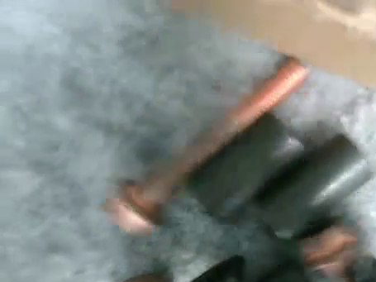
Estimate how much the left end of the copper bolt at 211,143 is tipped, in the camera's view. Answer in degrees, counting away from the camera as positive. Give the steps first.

Ends: left 117,224; right 303,64
Axis, right to left (right, down, forward): (-0.74, 0.66, 0.13)
Result: 6

